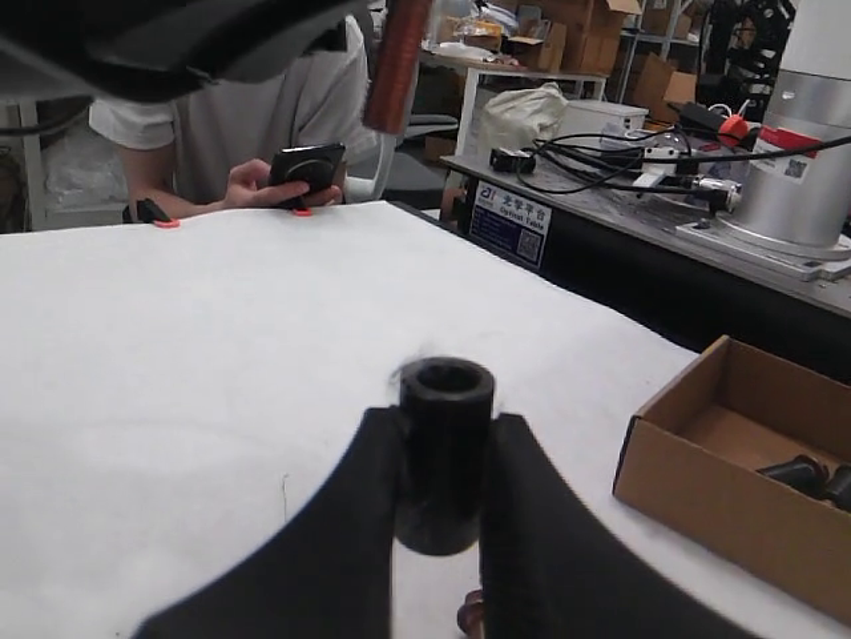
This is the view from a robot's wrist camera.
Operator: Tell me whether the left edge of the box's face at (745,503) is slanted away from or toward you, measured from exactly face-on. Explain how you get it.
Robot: Normal (right, down, forward): [-0.62, 0.25, -0.74]
Result: away
